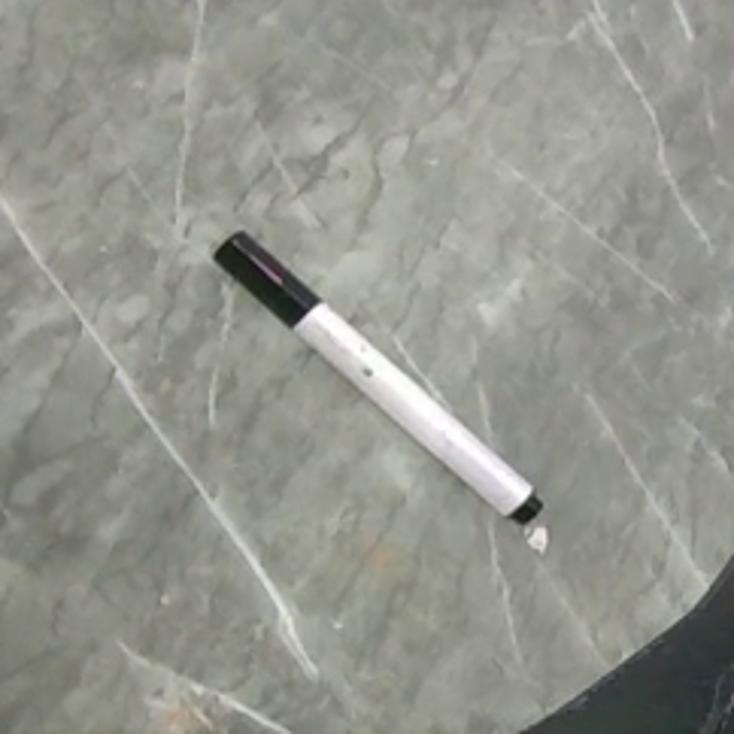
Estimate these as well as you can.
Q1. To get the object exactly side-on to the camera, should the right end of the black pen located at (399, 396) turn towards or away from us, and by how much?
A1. turn it towards us by 2°

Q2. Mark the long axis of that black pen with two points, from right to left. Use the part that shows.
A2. (558, 536) and (224, 241)

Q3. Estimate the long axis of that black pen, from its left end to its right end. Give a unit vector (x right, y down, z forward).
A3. (0.72, 0.69, 0.01)

